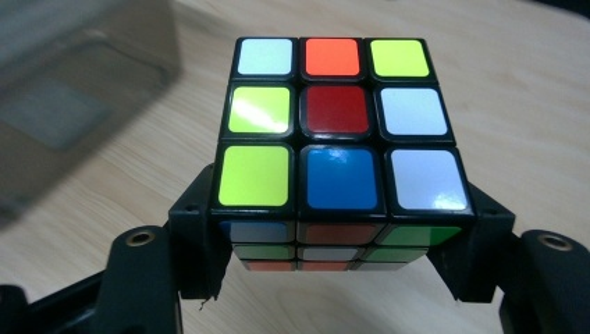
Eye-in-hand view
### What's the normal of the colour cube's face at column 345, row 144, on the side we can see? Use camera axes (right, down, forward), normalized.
(-0.01, -0.44, -0.90)

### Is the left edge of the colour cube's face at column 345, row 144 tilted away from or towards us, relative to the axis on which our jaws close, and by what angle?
Away by 1 deg.

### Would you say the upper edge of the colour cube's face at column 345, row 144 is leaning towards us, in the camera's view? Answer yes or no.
No.

